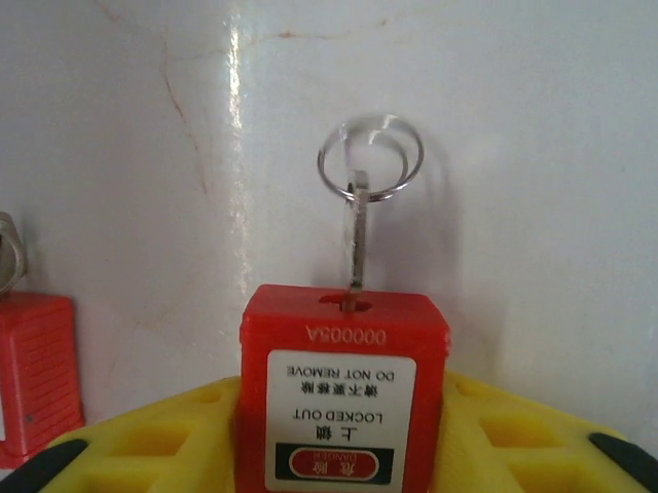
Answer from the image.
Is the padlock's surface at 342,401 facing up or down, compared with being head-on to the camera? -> Down
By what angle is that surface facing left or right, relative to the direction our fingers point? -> Left by 1°
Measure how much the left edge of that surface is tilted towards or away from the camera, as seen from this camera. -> 0°
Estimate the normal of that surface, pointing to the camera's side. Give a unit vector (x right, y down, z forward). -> (-0.03, 0.18, -0.98)
